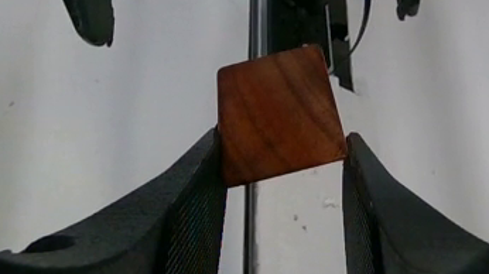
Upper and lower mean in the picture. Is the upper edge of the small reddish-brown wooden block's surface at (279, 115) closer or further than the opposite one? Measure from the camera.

further

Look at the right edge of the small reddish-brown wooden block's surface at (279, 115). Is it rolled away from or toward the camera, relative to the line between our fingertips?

toward

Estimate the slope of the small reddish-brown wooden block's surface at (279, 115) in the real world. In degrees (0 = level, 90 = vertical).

38 deg

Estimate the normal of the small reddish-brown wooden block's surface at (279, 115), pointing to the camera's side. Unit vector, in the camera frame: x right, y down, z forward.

[-0.24, -0.61, -0.75]

